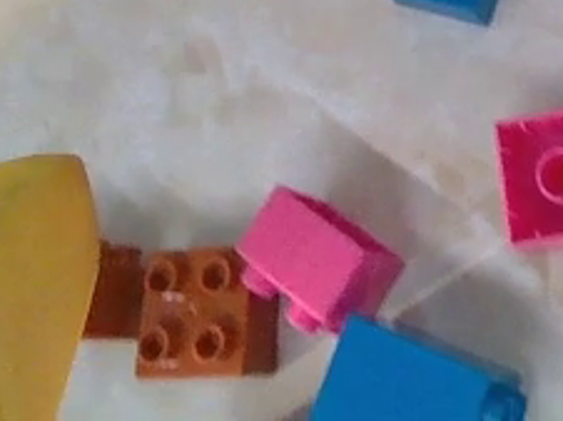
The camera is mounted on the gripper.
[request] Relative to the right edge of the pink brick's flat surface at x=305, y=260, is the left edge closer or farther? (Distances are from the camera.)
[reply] farther
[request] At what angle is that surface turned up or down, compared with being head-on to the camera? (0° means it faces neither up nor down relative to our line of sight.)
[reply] 10° up
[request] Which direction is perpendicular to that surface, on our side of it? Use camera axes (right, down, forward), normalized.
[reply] [-0.41, -0.20, -0.89]
